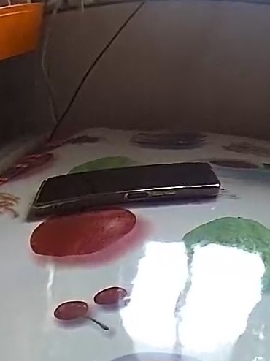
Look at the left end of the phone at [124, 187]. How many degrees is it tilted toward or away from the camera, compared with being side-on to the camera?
toward the camera by 1°
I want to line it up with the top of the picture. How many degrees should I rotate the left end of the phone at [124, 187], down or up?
turn it up by 7°
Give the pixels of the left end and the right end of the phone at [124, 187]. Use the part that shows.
[27, 203] and [221, 180]
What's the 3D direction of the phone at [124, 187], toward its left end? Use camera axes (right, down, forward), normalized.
x=-1.00, y=0.04, z=-0.05
